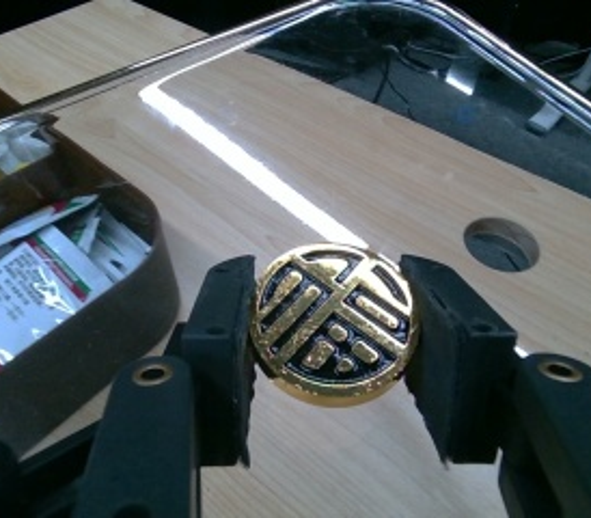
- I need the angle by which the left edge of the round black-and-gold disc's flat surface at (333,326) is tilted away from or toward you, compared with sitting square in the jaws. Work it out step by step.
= Normal (right, down, forward): x=-0.06, y=-0.53, z=-0.85
Line between the fingertips: x=1.00, y=0.01, z=0.03
Result: Away by 5°.
